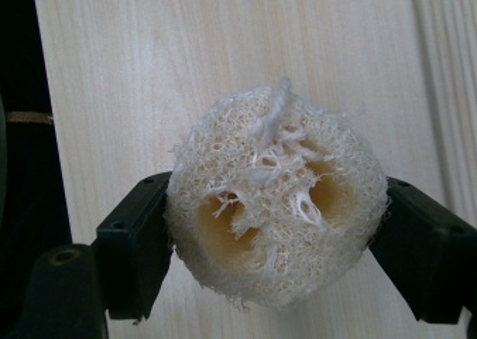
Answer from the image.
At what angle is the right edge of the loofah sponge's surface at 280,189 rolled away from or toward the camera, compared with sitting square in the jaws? 0°
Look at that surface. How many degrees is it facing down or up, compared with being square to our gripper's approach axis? Up by 7°
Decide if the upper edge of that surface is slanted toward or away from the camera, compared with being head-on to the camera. Toward the camera
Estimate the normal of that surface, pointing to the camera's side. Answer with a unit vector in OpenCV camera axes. [0.00, 0.18, -0.98]
